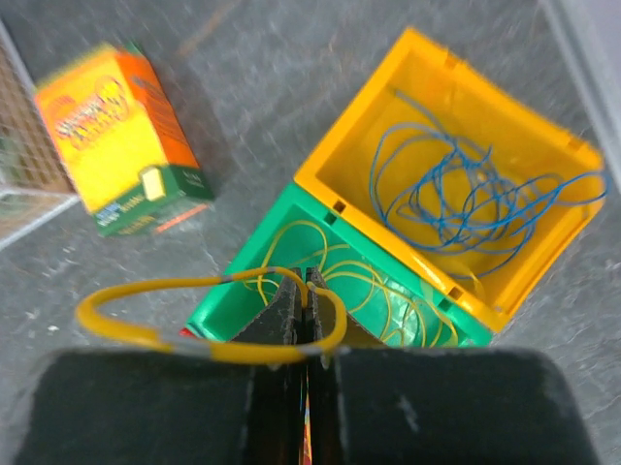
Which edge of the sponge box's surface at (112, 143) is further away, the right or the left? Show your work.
Normal (right, down, forward): (-0.11, 0.01, -0.99)
Result: left
